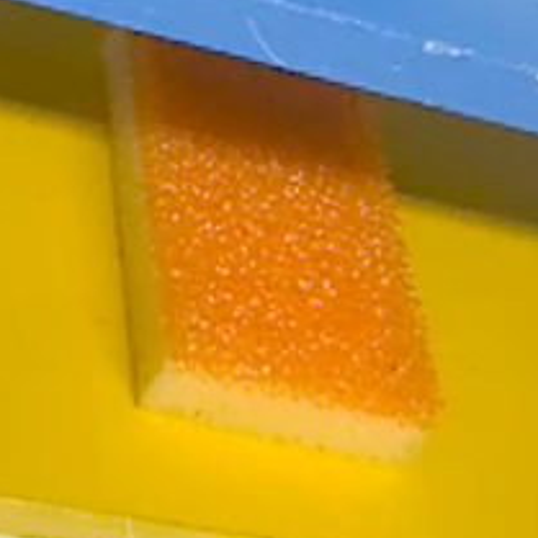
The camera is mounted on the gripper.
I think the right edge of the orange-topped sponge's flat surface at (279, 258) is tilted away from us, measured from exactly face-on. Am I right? yes
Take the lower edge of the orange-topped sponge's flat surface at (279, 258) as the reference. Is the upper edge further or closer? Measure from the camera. further
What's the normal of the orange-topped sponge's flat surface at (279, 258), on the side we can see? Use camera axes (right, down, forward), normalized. x=0.46, y=-0.61, z=-0.65
